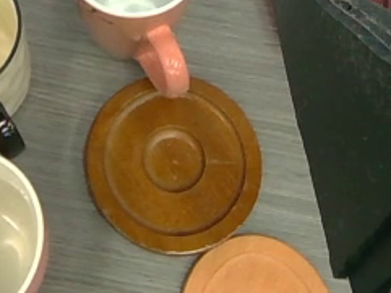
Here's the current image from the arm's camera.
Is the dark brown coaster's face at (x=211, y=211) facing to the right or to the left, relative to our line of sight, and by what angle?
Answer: 7 deg to the right
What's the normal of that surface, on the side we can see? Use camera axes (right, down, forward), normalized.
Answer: (0.10, -0.22, -0.97)
